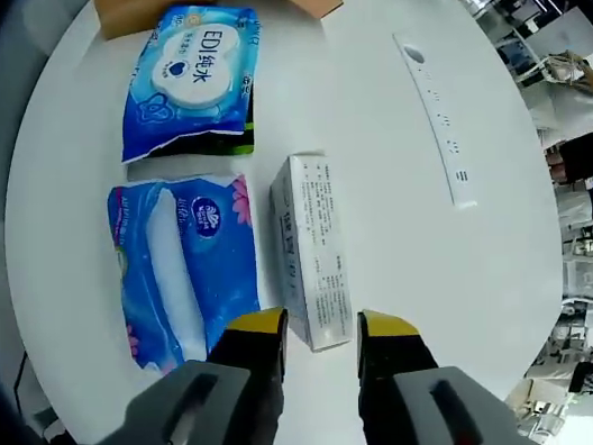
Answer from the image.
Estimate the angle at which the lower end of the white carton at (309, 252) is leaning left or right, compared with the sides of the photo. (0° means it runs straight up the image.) 8 degrees right.
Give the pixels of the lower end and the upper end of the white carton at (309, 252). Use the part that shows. (324, 349) and (298, 154)
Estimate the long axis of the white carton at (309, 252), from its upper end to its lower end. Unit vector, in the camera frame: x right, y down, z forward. [0.12, 0.99, -0.10]
